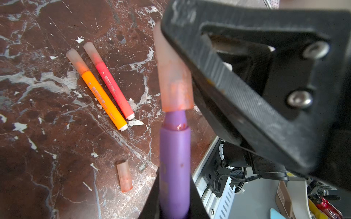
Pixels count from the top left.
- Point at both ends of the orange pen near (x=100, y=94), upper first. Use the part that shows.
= (x=69, y=50) and (x=125, y=130)
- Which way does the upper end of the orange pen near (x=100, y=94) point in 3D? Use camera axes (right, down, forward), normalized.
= (-0.56, -0.82, -0.11)
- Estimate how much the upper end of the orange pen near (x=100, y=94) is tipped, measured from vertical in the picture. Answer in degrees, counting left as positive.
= 35
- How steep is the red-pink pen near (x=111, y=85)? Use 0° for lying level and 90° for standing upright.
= 1 degree.
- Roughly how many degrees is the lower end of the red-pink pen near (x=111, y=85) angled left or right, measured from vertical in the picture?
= 31 degrees right.
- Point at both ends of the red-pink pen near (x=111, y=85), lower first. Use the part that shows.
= (x=132, y=119) and (x=86, y=42)
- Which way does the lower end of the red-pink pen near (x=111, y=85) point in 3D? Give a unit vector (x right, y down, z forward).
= (0.52, 0.85, 0.07)
